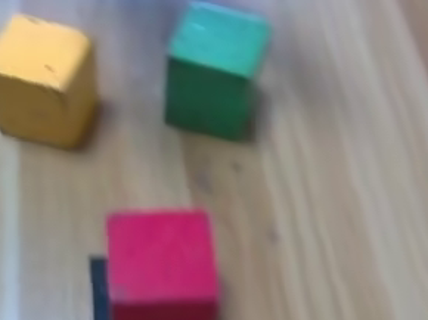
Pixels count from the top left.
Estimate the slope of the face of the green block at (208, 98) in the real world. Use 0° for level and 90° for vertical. 90°
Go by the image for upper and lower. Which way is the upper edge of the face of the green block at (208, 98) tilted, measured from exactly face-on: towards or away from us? Towards
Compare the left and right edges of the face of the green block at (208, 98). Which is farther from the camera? Left
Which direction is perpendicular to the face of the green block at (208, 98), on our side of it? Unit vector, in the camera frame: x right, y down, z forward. x=-0.26, y=0.68, z=-0.68
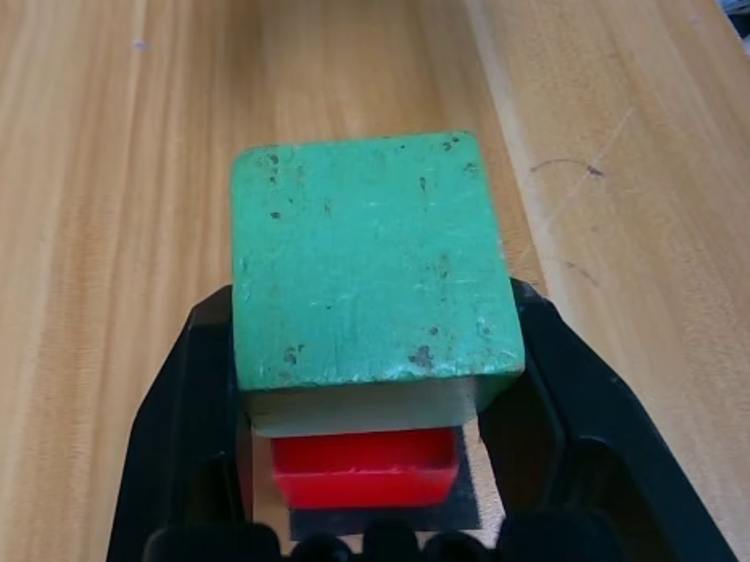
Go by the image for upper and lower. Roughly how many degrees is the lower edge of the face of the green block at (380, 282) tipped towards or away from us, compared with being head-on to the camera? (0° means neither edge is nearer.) Towards by 23°
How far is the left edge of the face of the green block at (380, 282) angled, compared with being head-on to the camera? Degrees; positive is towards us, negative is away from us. 4
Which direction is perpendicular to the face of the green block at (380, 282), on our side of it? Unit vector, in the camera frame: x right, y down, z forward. x=0.06, y=-0.39, z=-0.92
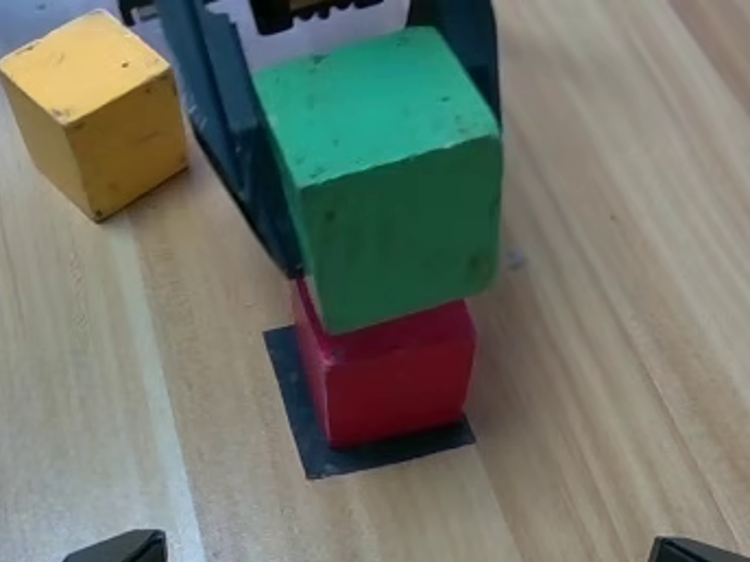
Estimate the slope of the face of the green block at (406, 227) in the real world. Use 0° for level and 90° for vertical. 81°
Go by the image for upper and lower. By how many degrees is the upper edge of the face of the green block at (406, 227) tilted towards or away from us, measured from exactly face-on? Towards by 37°
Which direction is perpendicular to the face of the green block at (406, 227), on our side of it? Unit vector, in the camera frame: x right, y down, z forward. x=0.29, y=0.61, z=-0.73
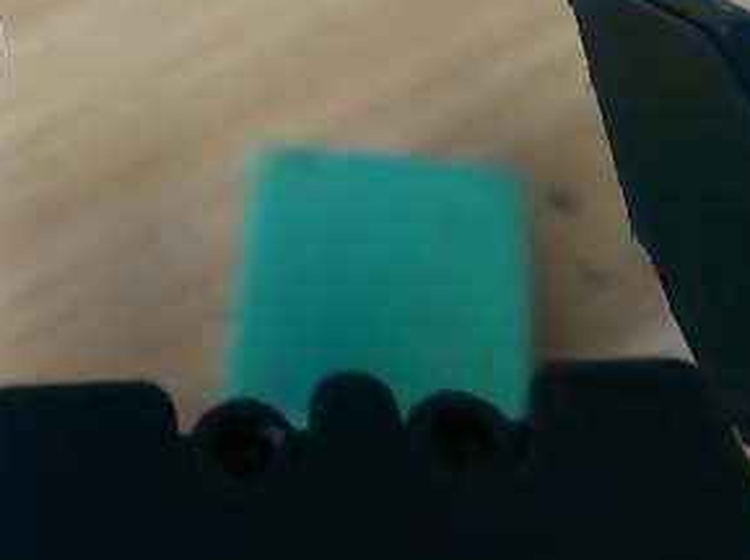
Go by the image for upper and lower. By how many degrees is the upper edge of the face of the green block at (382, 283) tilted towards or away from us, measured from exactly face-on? Away by 16°
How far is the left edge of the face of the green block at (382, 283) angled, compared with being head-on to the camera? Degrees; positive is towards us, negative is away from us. 1
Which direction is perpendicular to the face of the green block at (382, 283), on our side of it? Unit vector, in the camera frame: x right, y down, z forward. x=0.01, y=-0.28, z=-0.96
